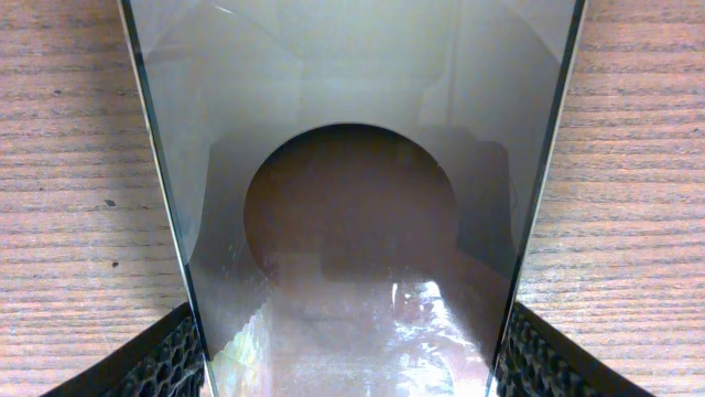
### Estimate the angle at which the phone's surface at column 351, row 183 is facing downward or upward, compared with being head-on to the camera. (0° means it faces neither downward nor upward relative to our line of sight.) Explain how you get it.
Normal (right, down, forward): (0.01, 0.38, -0.92)
Result: Downward by 20 degrees.

